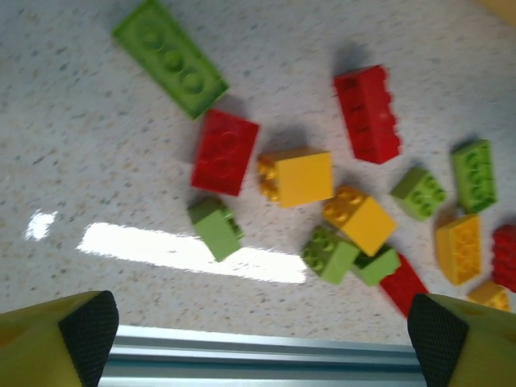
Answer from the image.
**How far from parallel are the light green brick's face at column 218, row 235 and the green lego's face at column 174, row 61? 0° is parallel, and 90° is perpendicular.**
3°

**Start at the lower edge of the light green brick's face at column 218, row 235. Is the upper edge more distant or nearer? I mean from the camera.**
nearer

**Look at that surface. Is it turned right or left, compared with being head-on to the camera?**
right

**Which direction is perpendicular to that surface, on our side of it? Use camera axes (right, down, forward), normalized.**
x=0.28, y=0.26, z=-0.92

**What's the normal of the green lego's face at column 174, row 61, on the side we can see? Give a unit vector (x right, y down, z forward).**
x=0.32, y=0.27, z=-0.91

